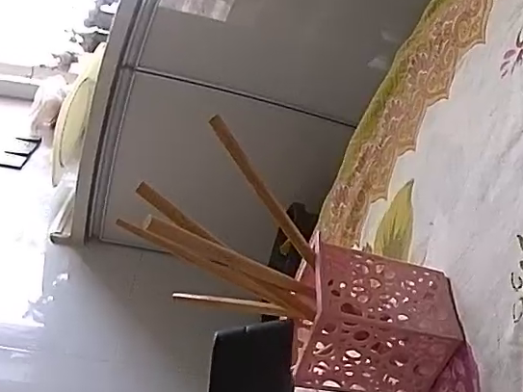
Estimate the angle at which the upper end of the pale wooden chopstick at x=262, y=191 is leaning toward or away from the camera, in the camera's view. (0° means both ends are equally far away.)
1° away from the camera
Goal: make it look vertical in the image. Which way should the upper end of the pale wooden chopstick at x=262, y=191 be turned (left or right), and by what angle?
turn it 35° right
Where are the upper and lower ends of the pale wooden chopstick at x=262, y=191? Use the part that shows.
x=212, y=116 and x=316, y=265
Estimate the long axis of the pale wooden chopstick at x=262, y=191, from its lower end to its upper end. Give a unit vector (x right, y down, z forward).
[-0.60, -0.80, 0.01]
